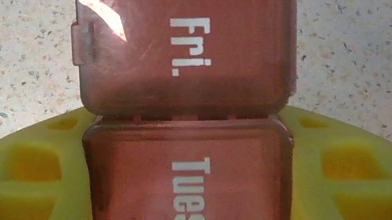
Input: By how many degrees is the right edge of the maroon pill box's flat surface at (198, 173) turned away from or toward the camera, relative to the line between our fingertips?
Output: 3° toward the camera
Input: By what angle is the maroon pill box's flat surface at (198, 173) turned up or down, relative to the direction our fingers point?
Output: 21° up
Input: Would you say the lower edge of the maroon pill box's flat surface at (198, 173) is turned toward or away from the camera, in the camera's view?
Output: away from the camera
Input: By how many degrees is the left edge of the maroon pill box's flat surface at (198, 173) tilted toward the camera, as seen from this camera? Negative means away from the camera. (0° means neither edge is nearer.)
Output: -2
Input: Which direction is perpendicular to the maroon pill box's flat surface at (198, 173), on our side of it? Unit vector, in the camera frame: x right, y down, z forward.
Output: (-0.03, 0.38, -0.92)
